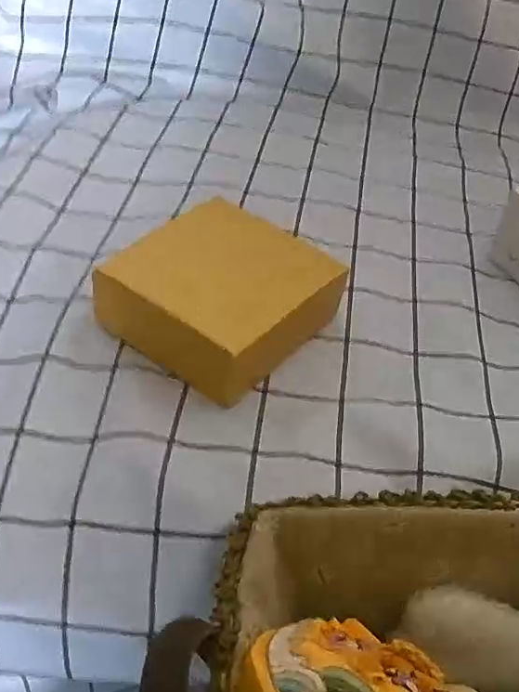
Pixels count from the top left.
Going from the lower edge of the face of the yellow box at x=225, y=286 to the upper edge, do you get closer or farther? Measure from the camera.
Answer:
farther
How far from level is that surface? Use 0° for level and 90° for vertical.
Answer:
6°
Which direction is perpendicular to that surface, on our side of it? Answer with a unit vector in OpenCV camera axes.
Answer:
(0.12, -0.68, -0.72)
